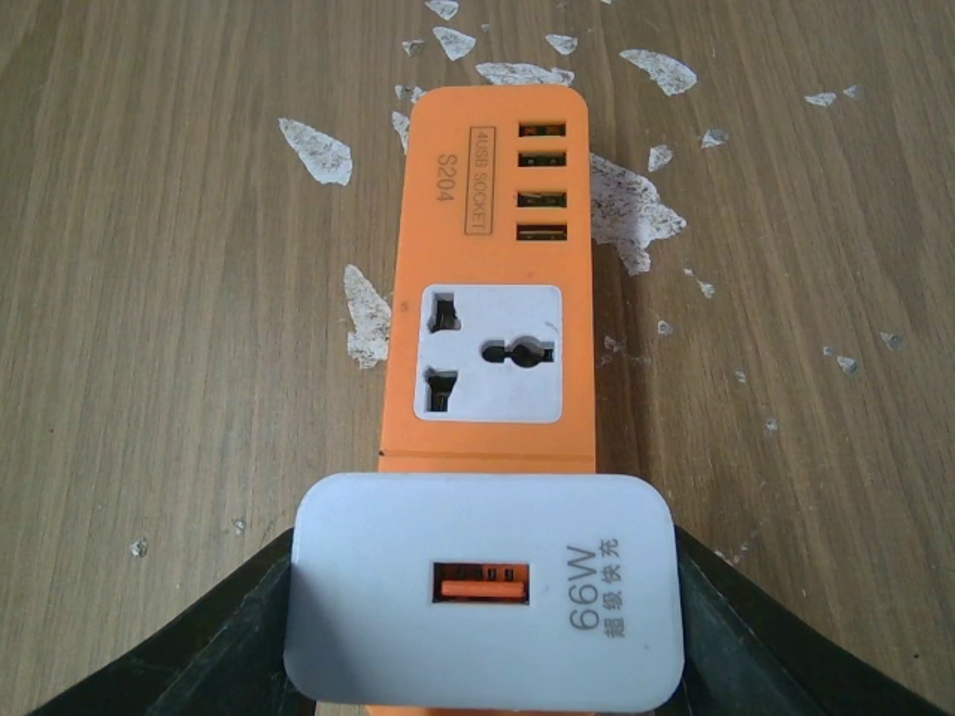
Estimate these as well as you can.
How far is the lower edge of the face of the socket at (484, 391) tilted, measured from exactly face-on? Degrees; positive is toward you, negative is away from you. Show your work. Normal (right, down, forward): [-0.09, -0.31, -0.95]
Result: 15
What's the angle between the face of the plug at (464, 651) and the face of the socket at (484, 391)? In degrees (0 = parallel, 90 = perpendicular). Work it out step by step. Normal (right, down, forward): [-0.05, -0.25, -0.97]
Other normal: [-0.09, -0.31, -0.95]
Result: 4 degrees.
